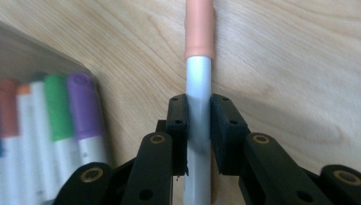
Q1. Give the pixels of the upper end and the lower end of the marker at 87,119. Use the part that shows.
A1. 78,73 and 97,165

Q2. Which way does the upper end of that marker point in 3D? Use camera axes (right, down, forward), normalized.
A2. [-0.27, -0.95, 0.14]

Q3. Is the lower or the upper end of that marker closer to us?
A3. The lower end.

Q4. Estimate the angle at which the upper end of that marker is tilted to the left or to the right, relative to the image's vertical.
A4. 11° to the left.

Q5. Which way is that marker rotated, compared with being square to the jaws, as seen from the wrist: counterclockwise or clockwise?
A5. Counterclockwise.

